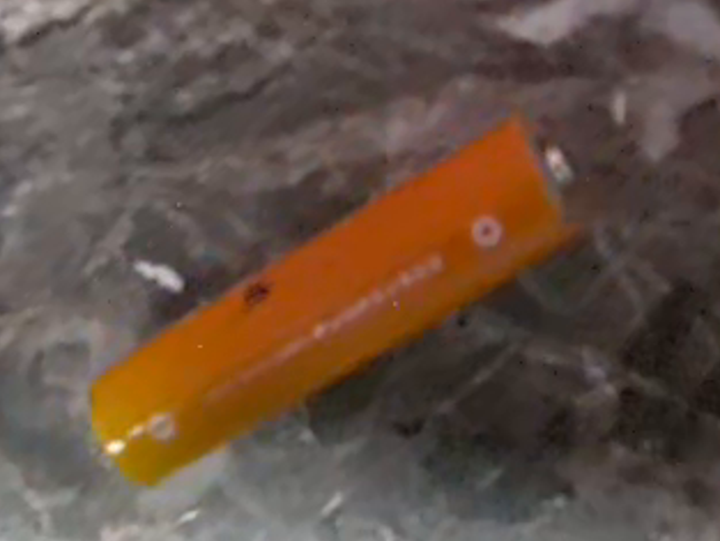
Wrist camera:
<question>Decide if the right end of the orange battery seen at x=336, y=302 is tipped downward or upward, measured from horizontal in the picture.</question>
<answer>upward</answer>
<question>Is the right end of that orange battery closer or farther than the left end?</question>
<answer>closer</answer>
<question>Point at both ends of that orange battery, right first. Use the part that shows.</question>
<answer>x=559, y=164 and x=101, y=446</answer>
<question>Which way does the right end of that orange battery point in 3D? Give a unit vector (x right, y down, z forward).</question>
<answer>x=0.81, y=-0.46, z=-0.36</answer>
